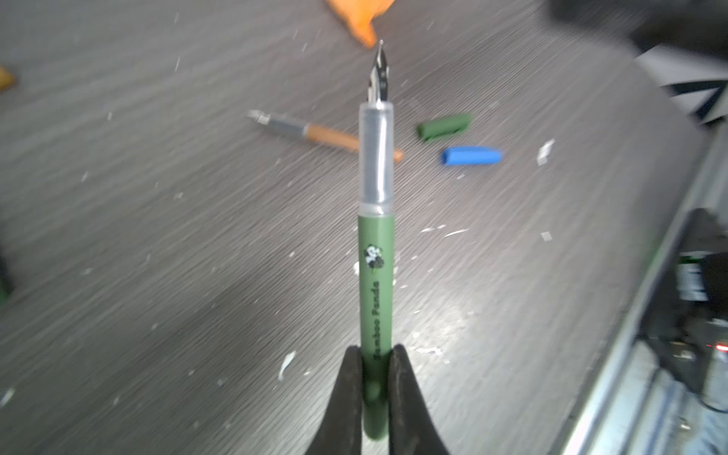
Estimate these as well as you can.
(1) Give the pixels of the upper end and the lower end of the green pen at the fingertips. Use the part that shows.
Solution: (378, 41) and (374, 439)
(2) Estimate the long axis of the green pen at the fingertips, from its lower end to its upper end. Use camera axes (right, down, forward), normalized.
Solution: x=0.00, y=-0.98, z=-0.22
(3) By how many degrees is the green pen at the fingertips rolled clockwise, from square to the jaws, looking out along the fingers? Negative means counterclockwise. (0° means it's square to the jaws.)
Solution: 1
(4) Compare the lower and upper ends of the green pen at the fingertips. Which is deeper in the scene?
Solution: lower
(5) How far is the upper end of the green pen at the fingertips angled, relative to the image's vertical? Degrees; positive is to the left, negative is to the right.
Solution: -1
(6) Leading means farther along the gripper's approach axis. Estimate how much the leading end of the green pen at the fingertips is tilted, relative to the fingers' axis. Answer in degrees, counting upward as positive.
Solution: 74
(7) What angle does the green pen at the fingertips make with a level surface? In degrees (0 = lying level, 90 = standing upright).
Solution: 26 degrees
